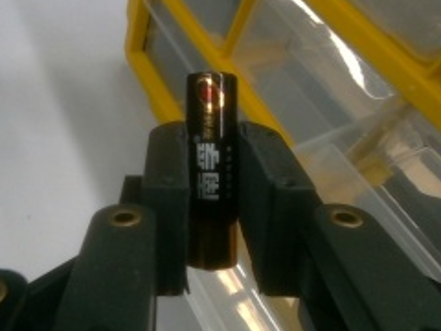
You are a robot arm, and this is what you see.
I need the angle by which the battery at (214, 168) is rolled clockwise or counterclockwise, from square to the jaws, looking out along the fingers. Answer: 0 degrees
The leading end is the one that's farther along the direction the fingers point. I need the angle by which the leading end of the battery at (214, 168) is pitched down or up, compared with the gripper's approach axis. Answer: up by 66 degrees
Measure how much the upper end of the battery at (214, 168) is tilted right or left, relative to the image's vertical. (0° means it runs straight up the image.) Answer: 0 degrees
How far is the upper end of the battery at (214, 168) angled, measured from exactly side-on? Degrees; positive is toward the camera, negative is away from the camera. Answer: 0
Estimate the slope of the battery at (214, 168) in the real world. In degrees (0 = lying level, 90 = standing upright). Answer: 32 degrees
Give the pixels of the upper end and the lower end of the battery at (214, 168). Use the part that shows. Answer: (214, 72) and (214, 269)
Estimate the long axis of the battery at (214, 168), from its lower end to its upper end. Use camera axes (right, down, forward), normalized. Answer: x=0.00, y=-1.00, z=0.01
